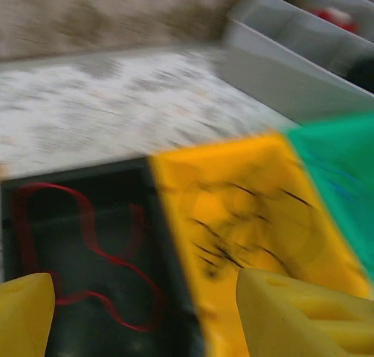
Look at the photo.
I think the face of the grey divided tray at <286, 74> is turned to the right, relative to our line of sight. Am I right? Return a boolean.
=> false
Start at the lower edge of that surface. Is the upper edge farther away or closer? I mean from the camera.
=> closer
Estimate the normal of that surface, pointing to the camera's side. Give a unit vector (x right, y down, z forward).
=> x=-0.57, y=0.70, z=-0.44
